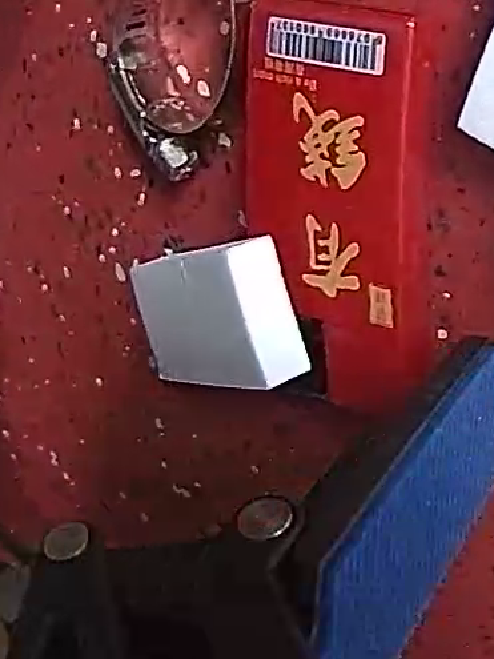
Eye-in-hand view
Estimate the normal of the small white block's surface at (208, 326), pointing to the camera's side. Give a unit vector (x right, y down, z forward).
(-0.81, 0.31, -0.50)
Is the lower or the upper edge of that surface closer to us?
The upper edge
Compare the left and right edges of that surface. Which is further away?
The left edge
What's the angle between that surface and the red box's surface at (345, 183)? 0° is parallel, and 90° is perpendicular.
16 deg
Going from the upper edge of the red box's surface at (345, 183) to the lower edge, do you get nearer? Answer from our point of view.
No
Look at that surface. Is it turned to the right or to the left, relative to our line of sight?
To the left
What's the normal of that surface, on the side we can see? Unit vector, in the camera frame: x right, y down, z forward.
(-0.61, 0.38, -0.69)
